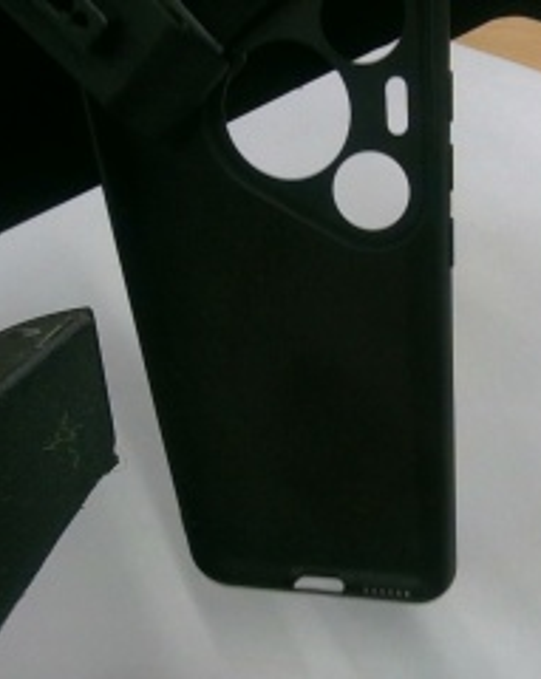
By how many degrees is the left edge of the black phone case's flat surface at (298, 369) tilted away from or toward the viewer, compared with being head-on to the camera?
17 degrees away

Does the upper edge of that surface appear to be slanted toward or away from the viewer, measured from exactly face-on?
Toward

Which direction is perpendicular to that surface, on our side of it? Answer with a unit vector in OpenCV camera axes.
x=-0.30, y=0.39, z=-0.87

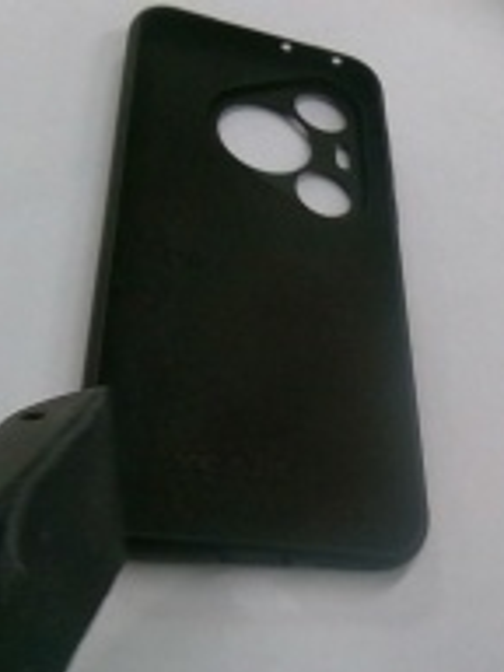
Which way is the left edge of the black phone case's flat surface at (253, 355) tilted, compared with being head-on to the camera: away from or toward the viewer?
Toward

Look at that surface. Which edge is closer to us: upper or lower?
Lower

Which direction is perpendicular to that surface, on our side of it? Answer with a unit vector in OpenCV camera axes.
x=0.22, y=-0.58, z=-0.79

